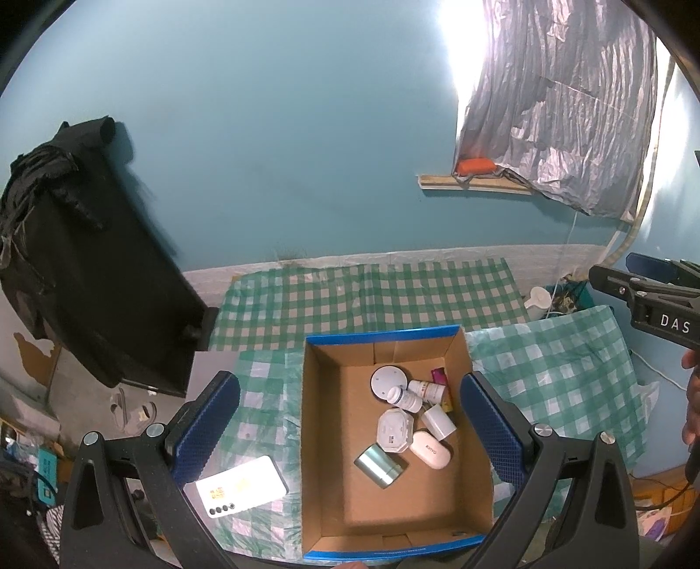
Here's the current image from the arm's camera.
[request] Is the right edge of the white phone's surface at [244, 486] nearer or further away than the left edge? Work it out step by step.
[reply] Normal (right, down, forward): [-0.07, -0.64, -0.76]
Result: Nearer.
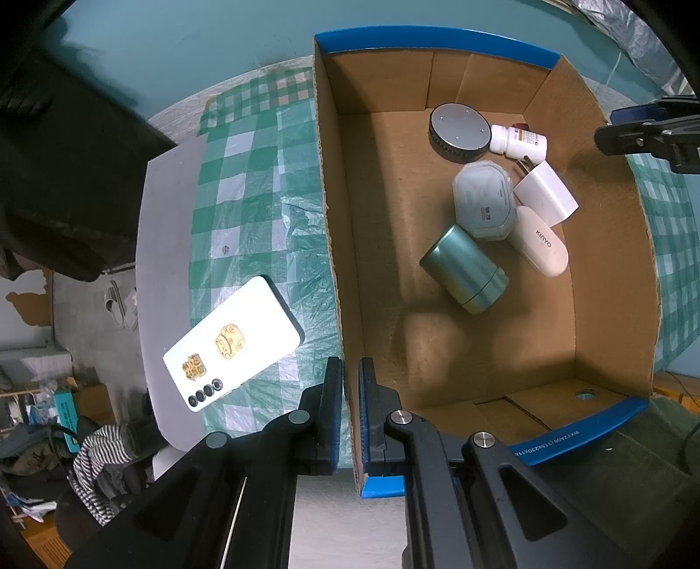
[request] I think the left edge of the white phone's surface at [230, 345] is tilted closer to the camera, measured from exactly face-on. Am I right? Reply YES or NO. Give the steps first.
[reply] Normal (right, down, forward): [-0.10, -0.10, -0.99]
Result: NO
